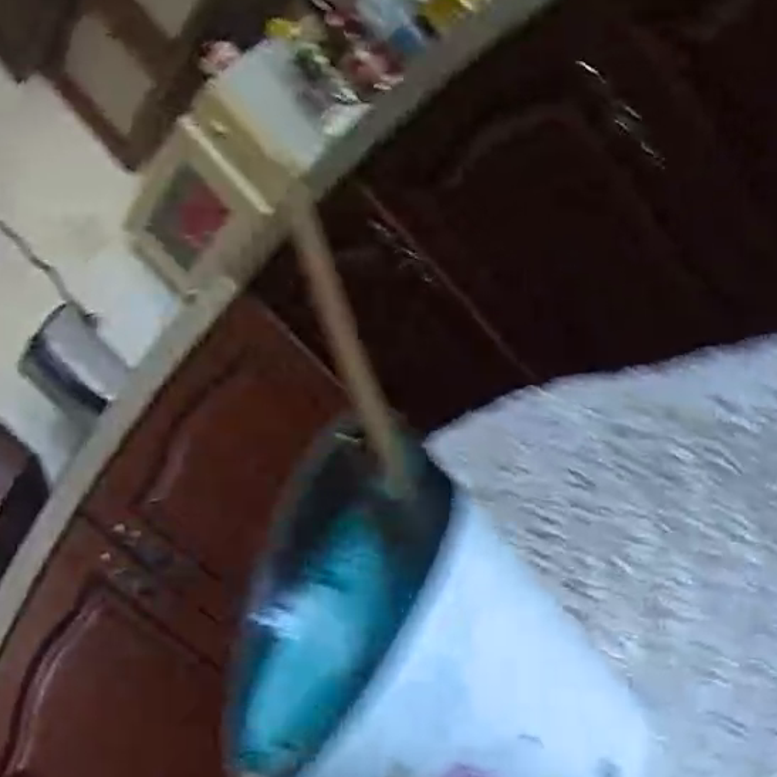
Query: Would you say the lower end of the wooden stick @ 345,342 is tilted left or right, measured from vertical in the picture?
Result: Right
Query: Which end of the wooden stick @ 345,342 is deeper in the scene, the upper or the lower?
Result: Upper
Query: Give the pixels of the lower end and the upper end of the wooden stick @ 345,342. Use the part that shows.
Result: 409,494 and 291,188
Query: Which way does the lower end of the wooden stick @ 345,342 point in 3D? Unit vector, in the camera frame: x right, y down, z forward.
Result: x=0.43, y=0.90, z=-0.11
